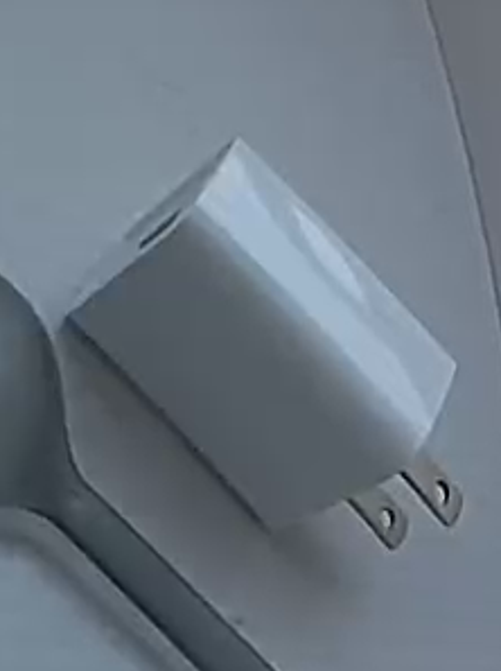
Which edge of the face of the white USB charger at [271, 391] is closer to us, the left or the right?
right

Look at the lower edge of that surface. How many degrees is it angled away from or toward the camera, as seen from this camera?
40 deg away

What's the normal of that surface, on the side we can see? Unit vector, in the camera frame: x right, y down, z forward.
[-0.28, 0.59, -0.76]

